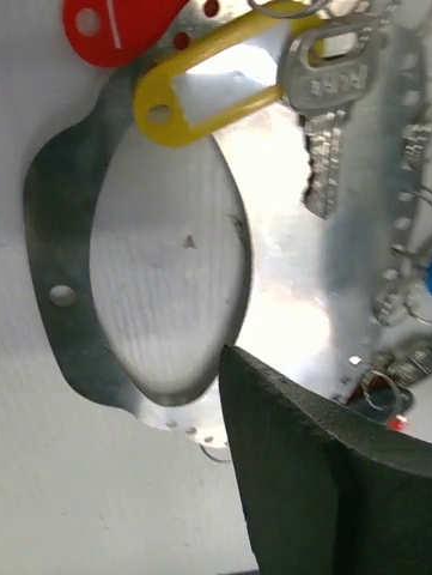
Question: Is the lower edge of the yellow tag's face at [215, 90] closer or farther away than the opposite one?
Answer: Farther away

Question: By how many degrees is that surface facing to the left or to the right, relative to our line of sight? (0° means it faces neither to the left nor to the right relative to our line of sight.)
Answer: 16° to the right

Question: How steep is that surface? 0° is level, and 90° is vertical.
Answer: 1°

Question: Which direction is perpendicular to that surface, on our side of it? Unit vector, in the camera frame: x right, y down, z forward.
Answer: x=0.26, y=0.58, z=-0.77

